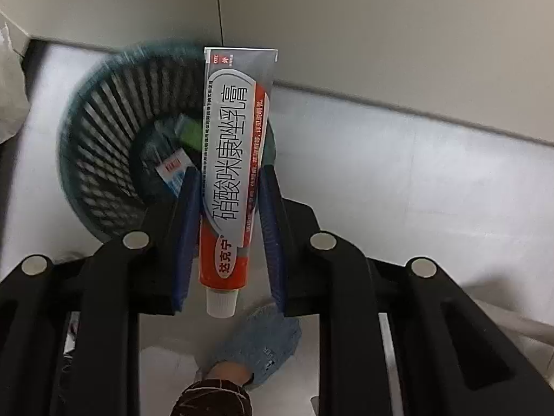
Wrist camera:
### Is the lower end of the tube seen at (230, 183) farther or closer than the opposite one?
farther

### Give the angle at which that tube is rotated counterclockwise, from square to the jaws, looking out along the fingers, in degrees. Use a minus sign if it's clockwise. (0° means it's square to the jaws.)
-5

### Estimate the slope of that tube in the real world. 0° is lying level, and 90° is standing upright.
8 degrees

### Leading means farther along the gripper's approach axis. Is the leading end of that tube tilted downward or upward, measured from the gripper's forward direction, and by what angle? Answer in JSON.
{"direction": "up", "degrees": 69}

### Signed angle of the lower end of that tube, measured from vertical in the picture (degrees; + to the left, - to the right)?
5

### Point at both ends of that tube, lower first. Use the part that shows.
(218, 317) and (241, 47)

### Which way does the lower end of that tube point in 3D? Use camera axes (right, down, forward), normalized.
[-0.09, 0.97, 0.22]

